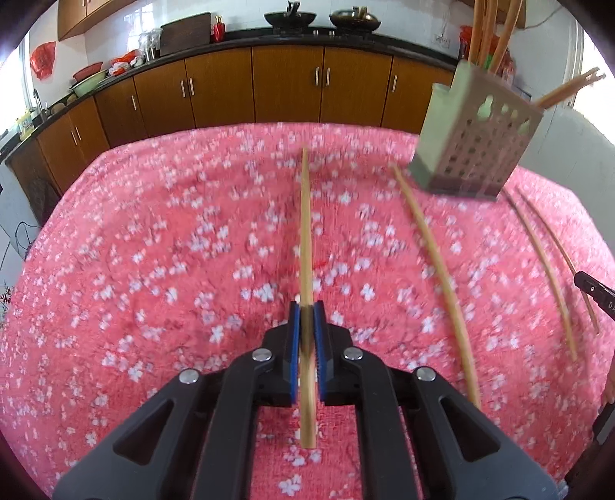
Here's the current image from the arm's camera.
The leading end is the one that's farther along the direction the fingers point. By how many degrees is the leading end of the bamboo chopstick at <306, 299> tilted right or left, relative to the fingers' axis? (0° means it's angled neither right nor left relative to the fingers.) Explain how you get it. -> Ends: upper <304, 147>; lower <308, 448>
Axis, lower to upper (right, down, forward): (-0.01, -0.76, 0.65)
Fingers: (-0.02, -0.26, 0.97)
Result: 0 degrees
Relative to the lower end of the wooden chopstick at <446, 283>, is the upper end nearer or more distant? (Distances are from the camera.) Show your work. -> Ends: upper <391, 163>; lower <475, 410>
Axis, lower to upper (right, down, forward): (-0.03, -0.79, 0.61)
Result: More distant
